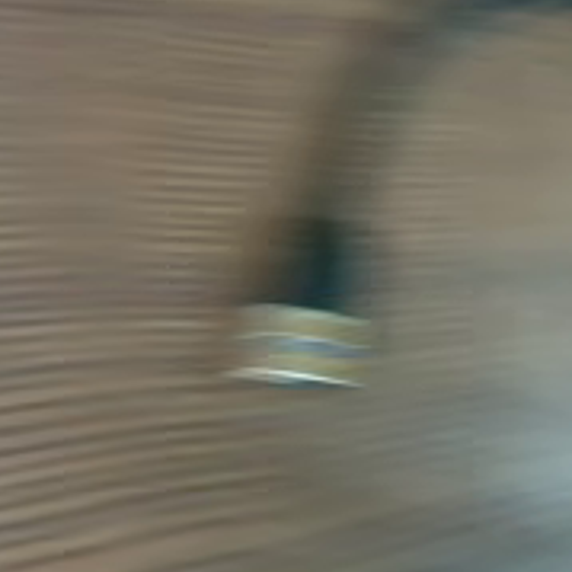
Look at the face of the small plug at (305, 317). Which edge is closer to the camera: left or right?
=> The left edge.
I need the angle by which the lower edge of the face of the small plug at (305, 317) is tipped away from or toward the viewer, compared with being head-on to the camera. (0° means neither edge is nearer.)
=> 13° toward the viewer.
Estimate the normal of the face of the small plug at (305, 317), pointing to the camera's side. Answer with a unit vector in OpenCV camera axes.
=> (0.34, -0.23, -0.91)
